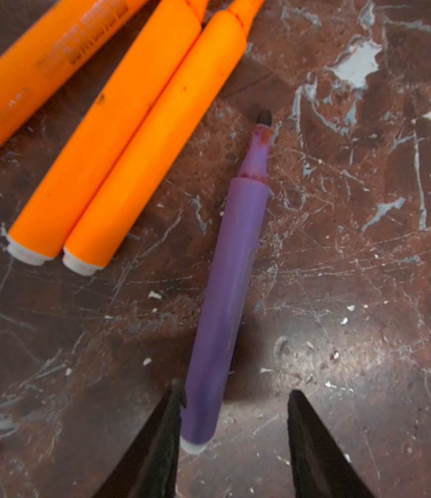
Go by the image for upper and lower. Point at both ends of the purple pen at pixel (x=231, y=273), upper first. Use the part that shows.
(x=267, y=111) and (x=191, y=452)
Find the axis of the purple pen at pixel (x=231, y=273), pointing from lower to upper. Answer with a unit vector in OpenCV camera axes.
[0.23, -0.97, -0.07]
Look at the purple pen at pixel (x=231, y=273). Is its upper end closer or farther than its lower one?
Closer
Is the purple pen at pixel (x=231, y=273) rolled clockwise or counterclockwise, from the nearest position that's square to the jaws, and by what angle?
Clockwise by 15°
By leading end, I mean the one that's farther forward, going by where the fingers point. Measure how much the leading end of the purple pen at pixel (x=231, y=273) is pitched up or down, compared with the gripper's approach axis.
Up by 67°
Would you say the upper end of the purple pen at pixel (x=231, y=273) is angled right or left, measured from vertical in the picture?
Right
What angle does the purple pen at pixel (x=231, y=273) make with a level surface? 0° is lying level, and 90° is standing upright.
0°
